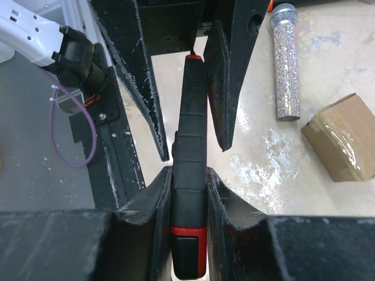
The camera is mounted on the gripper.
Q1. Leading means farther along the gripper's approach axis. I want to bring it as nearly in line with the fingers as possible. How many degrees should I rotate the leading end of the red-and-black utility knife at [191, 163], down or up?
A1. turn it down by 13 degrees

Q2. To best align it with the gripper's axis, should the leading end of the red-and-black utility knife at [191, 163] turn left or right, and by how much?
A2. turn it left by 2 degrees

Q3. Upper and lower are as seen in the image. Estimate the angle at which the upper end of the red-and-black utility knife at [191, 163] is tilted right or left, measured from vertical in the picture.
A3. right by 2 degrees

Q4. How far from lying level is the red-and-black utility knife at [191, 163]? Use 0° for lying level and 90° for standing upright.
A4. 15 degrees

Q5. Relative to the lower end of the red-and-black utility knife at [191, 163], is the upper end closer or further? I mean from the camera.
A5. further

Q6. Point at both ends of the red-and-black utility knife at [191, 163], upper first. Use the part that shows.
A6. [195, 54] and [186, 279]

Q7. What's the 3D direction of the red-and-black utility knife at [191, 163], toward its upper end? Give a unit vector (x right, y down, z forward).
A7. [0.04, -0.89, 0.46]

